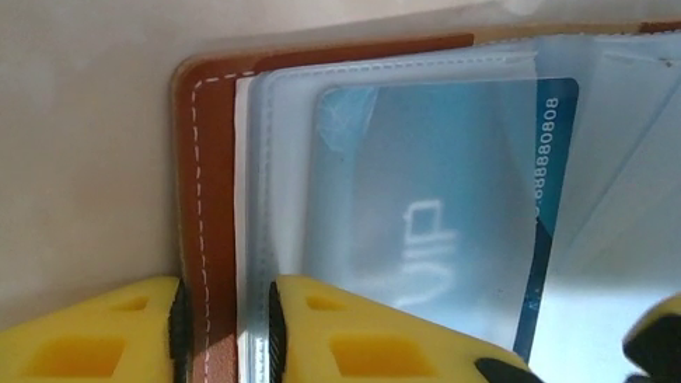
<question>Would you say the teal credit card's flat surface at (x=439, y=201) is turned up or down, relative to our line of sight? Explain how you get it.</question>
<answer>Normal (right, down, forward): x=0.52, y=0.40, z=-0.75
Result: Down</answer>
